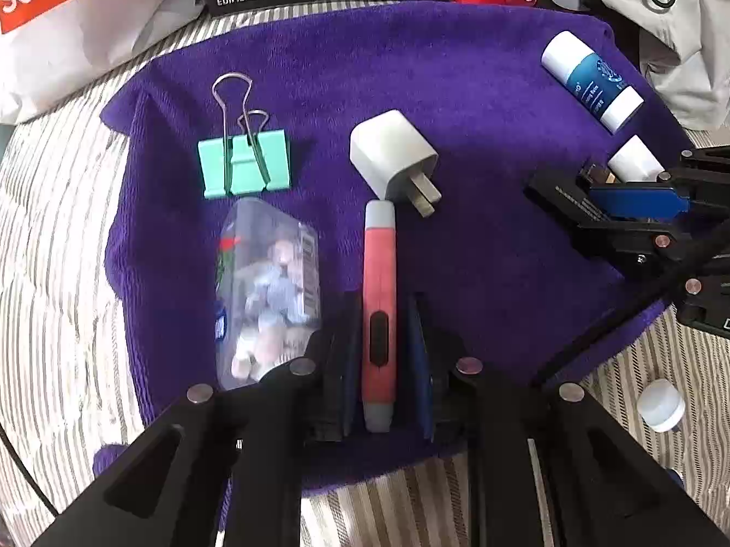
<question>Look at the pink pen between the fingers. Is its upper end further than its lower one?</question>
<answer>Yes.</answer>
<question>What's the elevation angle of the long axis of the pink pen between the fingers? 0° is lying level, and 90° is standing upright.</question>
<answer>1 deg.</answer>
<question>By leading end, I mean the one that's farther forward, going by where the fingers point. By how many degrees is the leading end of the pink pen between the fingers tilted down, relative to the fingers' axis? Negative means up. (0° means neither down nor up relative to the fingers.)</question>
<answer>-47</answer>
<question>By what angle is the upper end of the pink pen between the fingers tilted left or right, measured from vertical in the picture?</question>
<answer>0 deg.</answer>
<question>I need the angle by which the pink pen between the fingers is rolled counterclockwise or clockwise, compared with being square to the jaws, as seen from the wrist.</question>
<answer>0 deg.</answer>
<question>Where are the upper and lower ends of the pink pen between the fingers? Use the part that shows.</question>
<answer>x=380, y=200 and x=379, y=432</answer>
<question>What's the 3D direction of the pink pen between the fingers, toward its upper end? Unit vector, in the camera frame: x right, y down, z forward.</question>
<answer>[0.02, -0.95, 0.30]</answer>
